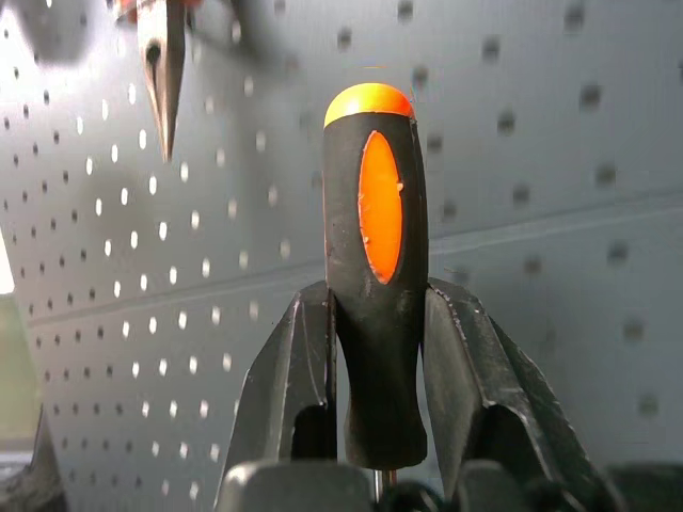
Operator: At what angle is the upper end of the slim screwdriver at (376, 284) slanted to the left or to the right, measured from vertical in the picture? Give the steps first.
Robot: Ends: upper (364, 83); lower (387, 497)
Result: 3 degrees to the left
